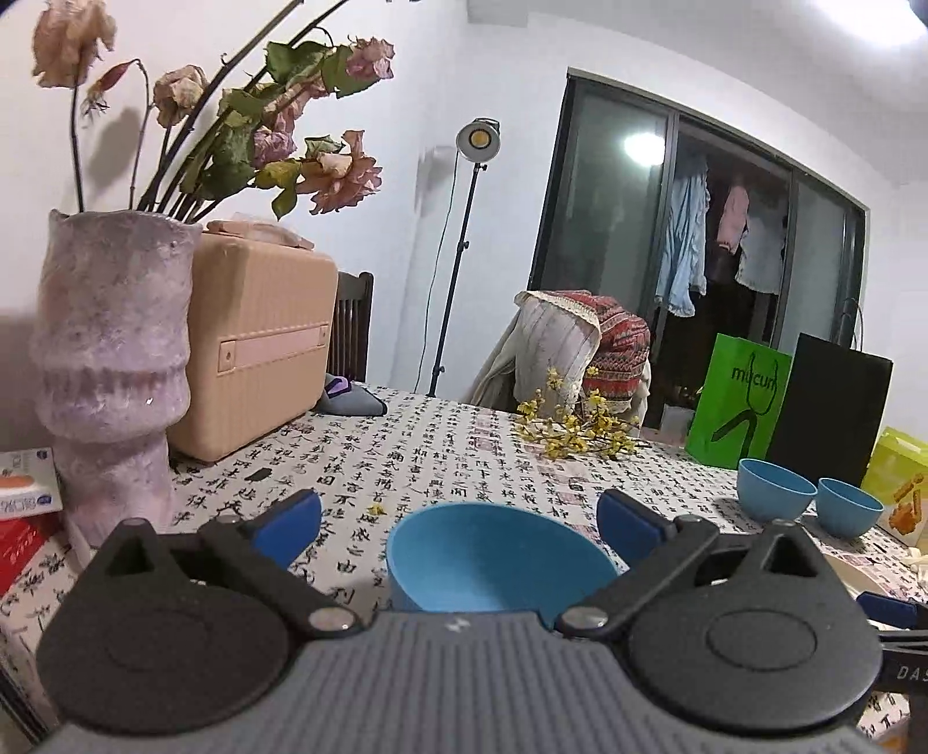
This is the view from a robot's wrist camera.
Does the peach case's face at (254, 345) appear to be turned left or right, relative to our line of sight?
right
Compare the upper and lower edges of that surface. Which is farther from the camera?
the lower edge
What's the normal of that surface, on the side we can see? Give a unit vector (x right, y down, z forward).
(0.97, 0.21, -0.08)
